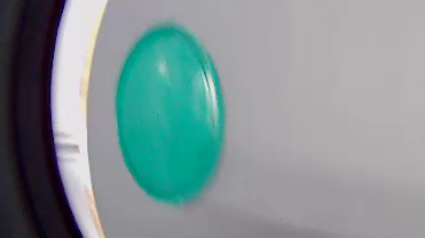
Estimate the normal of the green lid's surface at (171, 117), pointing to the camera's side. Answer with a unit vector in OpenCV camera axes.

(-0.47, 0.02, -0.88)

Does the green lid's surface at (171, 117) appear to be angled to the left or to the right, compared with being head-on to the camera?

to the left

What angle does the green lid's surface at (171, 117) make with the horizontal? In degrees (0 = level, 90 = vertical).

1°

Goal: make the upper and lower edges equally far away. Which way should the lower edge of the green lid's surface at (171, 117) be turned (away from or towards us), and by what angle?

turn it 1° towards us

